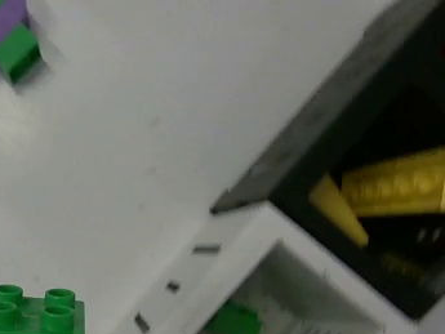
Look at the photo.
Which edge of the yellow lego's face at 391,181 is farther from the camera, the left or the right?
left
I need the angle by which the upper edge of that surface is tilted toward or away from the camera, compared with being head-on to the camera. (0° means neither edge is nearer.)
1° away
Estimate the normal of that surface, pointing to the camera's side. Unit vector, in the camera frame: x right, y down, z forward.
x=-0.91, y=0.01, z=-0.41
